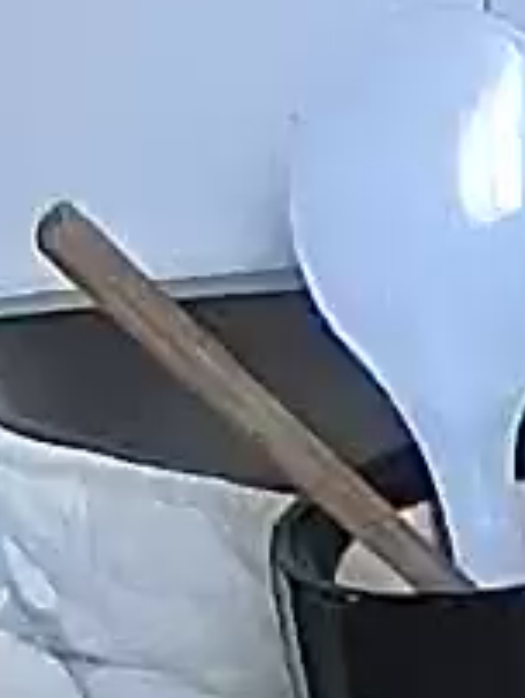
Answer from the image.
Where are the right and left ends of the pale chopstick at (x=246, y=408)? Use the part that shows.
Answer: (x=456, y=595) and (x=44, y=216)
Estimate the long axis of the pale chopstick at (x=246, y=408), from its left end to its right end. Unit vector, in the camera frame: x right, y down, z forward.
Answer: (0.53, 0.49, 0.70)
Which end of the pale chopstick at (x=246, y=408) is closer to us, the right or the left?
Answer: Left.
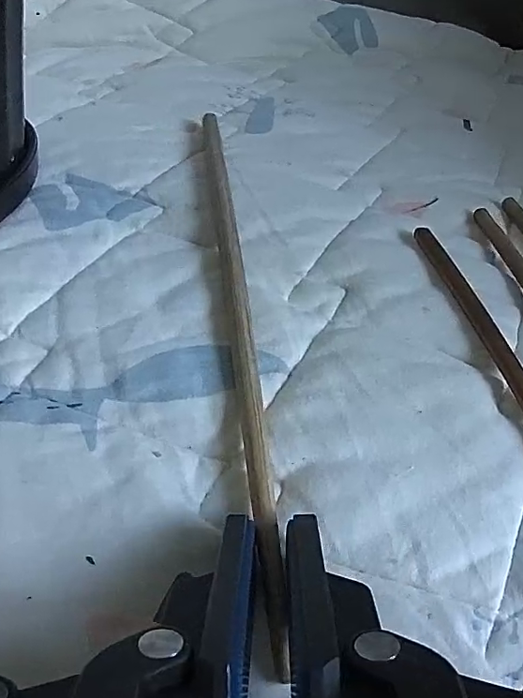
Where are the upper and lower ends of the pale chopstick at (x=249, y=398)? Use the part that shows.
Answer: (x=213, y=113) and (x=290, y=682)
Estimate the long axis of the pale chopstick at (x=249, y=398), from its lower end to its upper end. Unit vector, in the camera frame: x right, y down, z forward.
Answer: (-0.12, -0.74, 0.66)
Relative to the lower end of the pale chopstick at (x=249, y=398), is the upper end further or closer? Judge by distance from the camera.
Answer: Further.
